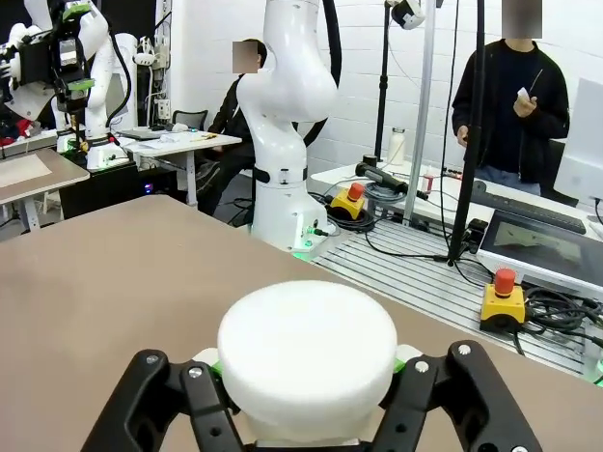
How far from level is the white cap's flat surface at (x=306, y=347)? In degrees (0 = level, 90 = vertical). 5°.
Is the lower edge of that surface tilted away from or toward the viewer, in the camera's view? Toward.
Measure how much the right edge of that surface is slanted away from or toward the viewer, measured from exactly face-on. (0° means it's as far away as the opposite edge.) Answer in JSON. {"direction": "toward", "degrees": 3}
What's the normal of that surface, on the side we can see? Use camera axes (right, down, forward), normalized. [-0.04, -0.88, -0.47]
